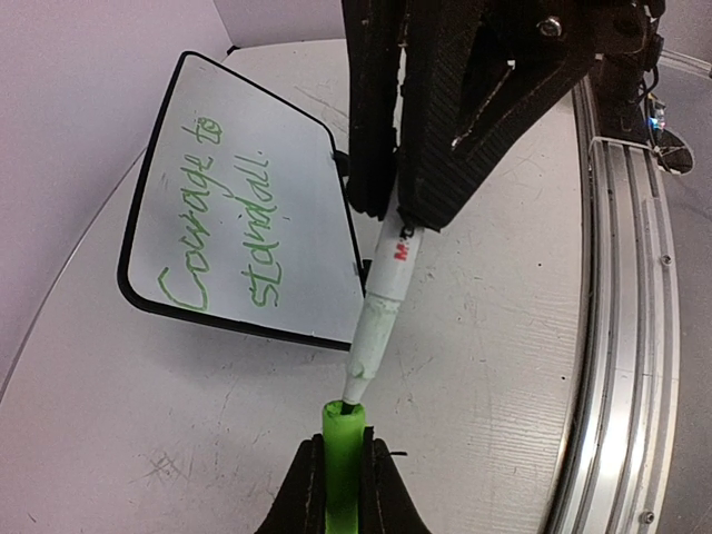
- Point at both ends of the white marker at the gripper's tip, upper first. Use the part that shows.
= (411, 189) and (352, 405)
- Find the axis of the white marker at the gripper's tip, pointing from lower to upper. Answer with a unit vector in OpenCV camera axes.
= (0.24, -0.96, -0.17)
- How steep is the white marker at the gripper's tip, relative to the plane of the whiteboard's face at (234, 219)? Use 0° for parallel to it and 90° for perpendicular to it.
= 45°
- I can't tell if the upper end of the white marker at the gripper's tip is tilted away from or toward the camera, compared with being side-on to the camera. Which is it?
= toward
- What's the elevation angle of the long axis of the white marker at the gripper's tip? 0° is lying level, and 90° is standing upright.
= 35°
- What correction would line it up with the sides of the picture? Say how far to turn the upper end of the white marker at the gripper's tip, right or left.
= turn it left by 15°
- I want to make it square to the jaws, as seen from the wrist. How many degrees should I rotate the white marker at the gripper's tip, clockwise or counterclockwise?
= turn it counterclockwise by 15°
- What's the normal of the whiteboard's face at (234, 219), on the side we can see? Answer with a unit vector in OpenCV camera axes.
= (0.70, -0.47, -0.54)
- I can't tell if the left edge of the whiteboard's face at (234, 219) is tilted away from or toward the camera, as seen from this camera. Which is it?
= toward
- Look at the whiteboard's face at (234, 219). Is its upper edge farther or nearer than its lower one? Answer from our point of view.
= farther
